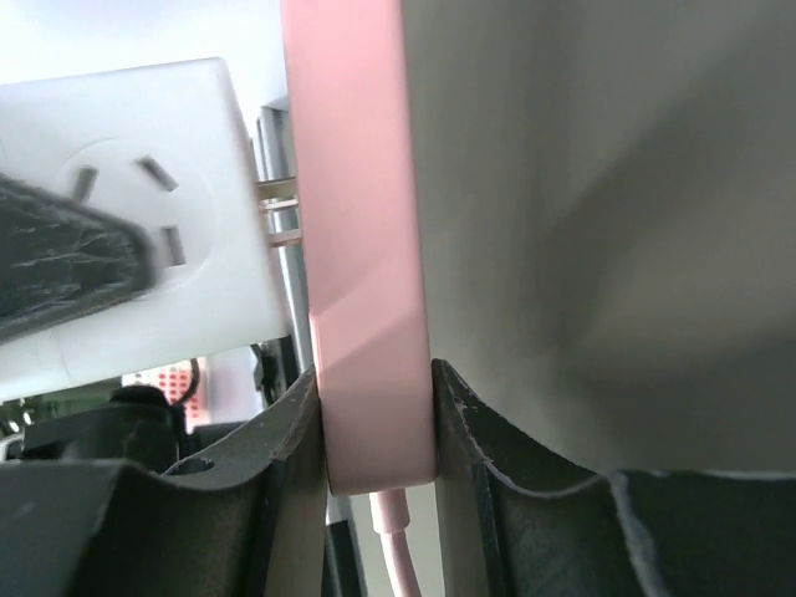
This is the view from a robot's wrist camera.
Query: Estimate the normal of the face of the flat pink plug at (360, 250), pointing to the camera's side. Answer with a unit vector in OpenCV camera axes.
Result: x=0.11, y=0.05, z=-0.99
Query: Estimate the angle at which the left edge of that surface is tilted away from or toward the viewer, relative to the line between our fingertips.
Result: Toward by 5°
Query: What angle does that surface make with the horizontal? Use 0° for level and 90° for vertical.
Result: 68°
